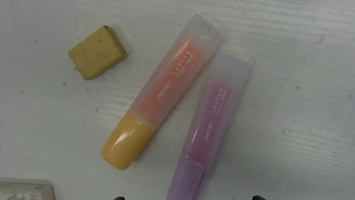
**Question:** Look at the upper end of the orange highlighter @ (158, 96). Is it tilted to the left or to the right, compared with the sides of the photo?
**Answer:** Right.

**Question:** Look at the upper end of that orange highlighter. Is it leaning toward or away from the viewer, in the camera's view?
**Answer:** Toward.

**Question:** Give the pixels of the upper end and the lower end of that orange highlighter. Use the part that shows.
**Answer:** (208, 22) and (112, 165)

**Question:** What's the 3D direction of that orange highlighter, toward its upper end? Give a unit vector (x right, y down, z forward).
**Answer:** (0.58, -0.80, -0.15)

